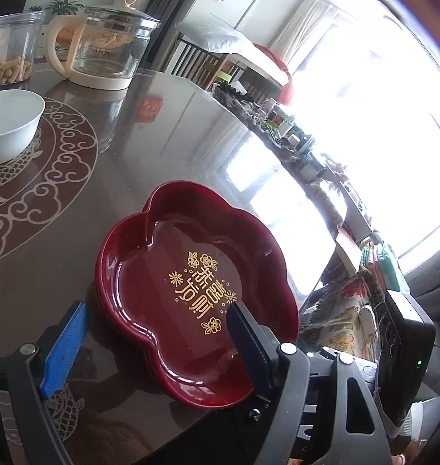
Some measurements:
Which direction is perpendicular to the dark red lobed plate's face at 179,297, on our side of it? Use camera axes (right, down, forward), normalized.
[0.56, -0.49, -0.67]

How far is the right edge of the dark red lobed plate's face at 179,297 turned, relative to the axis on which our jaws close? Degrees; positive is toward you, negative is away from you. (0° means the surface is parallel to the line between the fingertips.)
-20

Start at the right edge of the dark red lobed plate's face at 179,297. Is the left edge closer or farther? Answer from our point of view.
Closer.

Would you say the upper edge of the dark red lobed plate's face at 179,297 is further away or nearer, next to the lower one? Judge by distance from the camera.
Further away.

